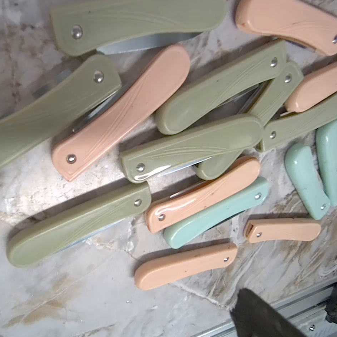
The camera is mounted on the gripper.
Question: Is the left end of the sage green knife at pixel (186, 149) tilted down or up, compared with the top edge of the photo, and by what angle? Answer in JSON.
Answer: {"direction": "down", "degrees": 19}

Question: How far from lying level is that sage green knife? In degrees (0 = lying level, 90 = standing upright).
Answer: 6°

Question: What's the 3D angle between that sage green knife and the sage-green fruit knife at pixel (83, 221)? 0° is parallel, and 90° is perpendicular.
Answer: 7°

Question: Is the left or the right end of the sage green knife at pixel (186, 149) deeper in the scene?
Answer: the right end

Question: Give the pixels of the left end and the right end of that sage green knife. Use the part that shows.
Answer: (123, 171) and (260, 123)

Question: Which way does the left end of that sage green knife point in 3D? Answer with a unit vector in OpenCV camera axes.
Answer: (-0.90, 0.31, -0.29)

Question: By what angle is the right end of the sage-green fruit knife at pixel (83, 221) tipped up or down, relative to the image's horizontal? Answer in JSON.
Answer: {"direction": "up", "degrees": 26}

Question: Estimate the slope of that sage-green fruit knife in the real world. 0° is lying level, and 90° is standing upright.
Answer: 1°

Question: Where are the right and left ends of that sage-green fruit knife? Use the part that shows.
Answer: (149, 190) and (7, 257)

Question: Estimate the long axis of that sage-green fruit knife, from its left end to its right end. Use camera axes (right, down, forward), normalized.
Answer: (0.85, -0.38, 0.38)

